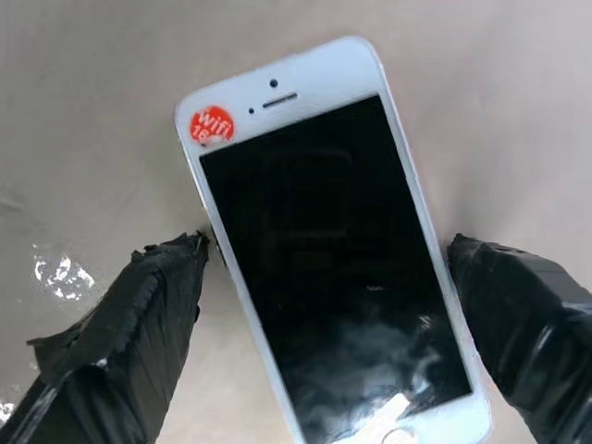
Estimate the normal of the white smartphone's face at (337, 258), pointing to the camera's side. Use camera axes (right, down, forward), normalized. [0.02, 0.02, -1.00]
